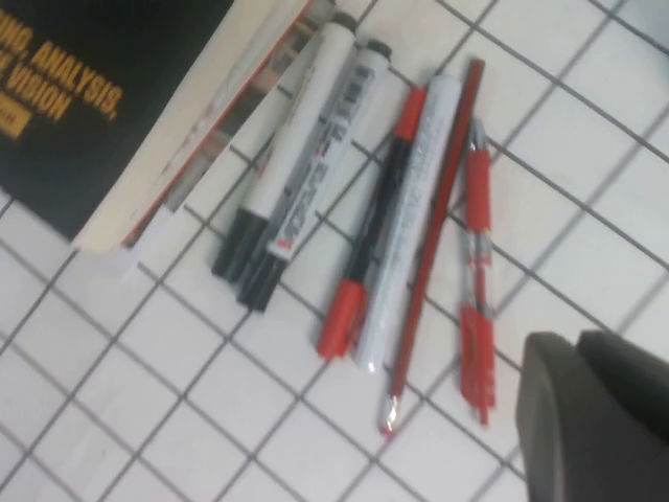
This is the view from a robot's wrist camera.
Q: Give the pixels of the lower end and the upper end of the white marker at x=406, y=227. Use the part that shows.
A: x=366, y=370 and x=449, y=77
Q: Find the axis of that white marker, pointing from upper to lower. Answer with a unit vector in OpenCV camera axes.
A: x=-0.27, y=0.96, z=0.01
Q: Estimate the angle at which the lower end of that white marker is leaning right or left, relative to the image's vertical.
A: 16° left
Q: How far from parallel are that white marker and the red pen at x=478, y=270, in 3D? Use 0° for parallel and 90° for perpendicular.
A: 15°
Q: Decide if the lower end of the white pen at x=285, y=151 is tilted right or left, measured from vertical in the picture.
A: left
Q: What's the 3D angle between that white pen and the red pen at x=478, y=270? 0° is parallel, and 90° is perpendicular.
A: 26°
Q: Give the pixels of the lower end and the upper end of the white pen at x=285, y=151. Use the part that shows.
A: x=222, y=277 and x=352, y=17
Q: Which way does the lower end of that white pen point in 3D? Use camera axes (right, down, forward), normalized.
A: x=-0.45, y=0.89, z=0.02
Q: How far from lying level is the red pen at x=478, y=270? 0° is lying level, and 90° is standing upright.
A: 1°
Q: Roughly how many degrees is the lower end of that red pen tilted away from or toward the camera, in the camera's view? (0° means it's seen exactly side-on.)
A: 1° toward the camera
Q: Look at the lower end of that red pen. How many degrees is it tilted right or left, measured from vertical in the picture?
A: 0°
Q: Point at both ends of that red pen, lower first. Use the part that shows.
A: x=477, y=424 and x=479, y=118
